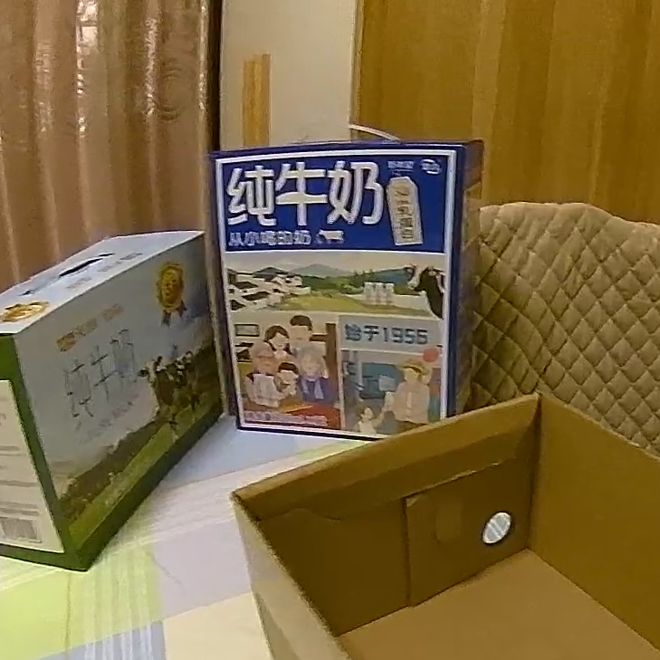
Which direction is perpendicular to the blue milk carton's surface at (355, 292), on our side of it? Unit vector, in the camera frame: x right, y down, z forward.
(-0.35, 0.33, -0.88)

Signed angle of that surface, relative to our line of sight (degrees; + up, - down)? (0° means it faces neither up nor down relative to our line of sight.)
-17

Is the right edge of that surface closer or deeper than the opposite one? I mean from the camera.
Closer.

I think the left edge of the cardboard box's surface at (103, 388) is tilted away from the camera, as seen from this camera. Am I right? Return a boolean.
False

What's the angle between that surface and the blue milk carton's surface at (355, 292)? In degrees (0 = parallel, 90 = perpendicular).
90°.

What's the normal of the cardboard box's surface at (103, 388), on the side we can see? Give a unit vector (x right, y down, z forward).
(0.94, 0.06, -0.35)

